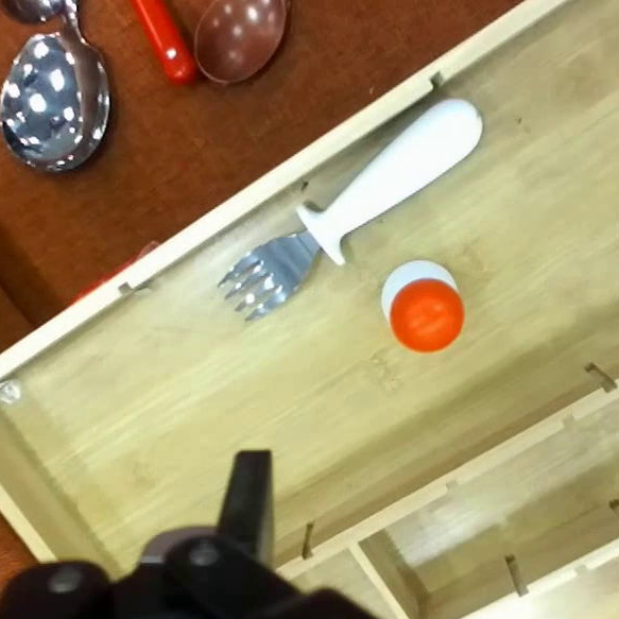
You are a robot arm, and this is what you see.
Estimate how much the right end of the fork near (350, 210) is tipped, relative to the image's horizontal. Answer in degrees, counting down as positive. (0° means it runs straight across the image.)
-39
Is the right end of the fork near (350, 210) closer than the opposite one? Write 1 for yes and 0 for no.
1
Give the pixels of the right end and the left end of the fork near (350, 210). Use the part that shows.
(475, 108) and (231, 305)
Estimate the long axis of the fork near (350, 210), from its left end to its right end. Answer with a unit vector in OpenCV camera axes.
(0.75, -0.57, -0.33)
